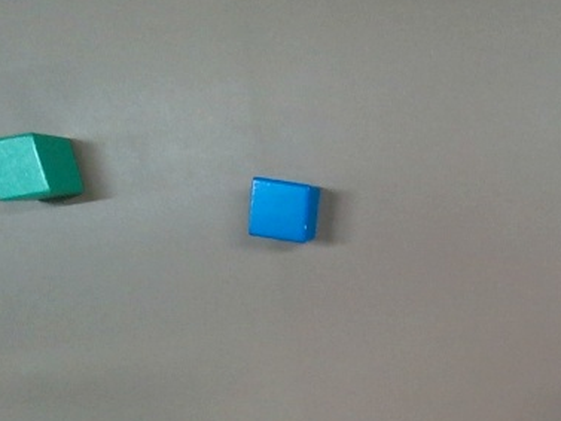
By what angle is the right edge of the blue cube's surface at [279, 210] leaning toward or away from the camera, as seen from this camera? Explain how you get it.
Normal (right, down, forward): x=-0.28, y=0.01, z=-0.96
Result: 16 degrees toward.
